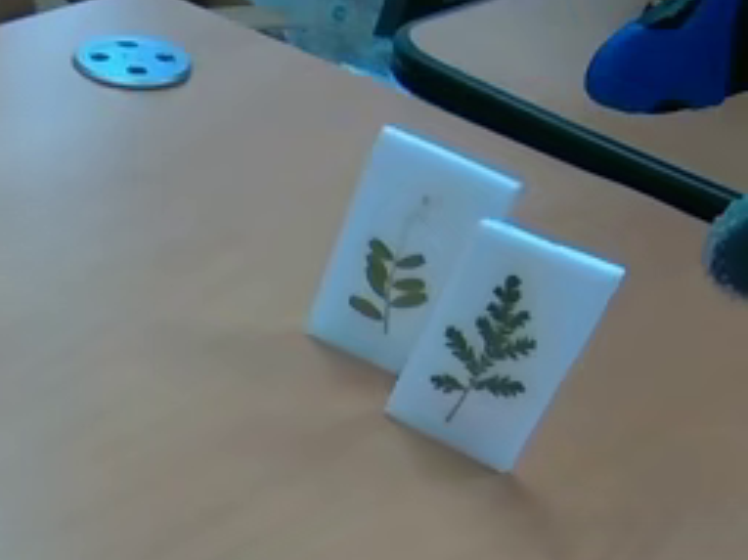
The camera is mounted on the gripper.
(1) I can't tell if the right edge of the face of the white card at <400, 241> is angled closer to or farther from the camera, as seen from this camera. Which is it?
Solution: closer to the camera
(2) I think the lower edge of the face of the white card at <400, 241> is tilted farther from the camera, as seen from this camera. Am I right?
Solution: yep
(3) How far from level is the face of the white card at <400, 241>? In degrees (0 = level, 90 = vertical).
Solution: 89 degrees
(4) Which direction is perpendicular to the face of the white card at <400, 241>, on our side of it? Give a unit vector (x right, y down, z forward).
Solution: x=-0.44, y=0.29, z=-0.85
